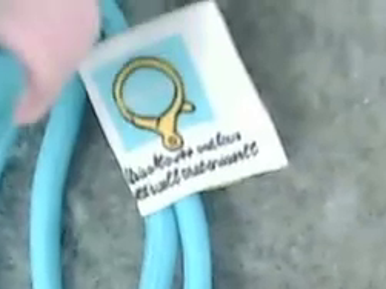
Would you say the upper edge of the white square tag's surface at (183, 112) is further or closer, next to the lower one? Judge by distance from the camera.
Further.

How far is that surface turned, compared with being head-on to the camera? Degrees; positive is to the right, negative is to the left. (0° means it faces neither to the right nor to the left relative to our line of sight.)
-3

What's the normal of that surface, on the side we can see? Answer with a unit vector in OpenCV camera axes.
(-0.04, -0.15, -0.99)

